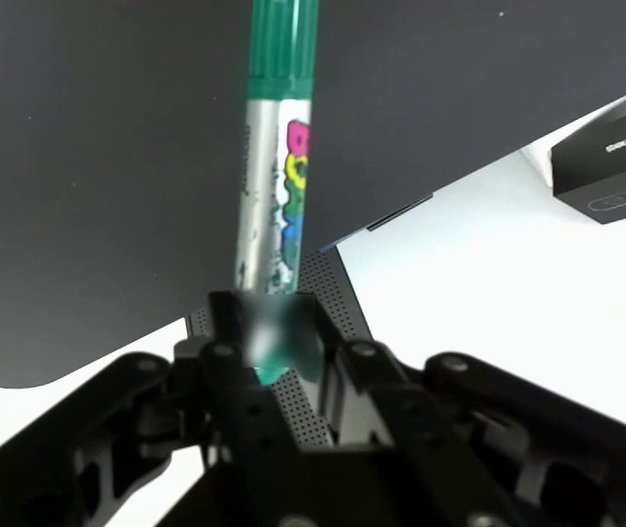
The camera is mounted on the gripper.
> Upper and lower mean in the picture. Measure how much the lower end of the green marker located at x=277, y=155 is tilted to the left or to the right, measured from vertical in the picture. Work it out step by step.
Ends: lower x=267, y=294; upper x=288, y=0
Result: Left by 4 degrees.
